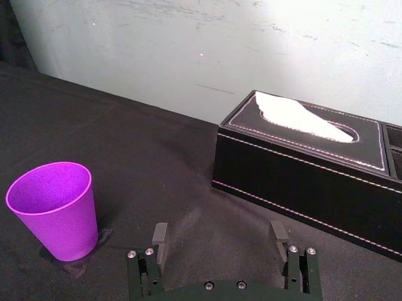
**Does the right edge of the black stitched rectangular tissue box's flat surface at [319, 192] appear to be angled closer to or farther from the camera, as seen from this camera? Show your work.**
Normal (right, down, forward): (-0.47, 0.51, -0.73)
Result: closer to the camera

